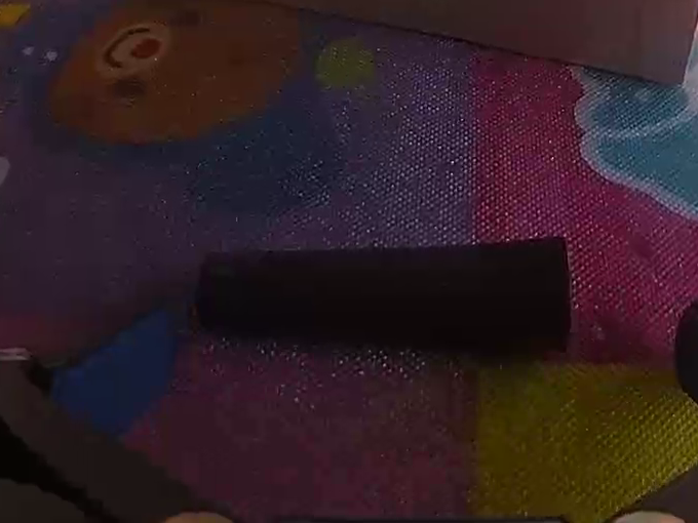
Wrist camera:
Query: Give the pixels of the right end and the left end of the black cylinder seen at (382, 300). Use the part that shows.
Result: (570, 301) and (195, 291)
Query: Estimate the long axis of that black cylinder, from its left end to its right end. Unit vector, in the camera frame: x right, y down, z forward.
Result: x=0.97, y=0.02, z=-0.23
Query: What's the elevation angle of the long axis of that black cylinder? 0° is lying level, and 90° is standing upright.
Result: 5°.
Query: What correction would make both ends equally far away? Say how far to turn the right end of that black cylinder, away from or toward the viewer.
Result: Turn it away from the viewer by 11°.
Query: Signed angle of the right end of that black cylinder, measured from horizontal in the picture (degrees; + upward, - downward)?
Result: -2
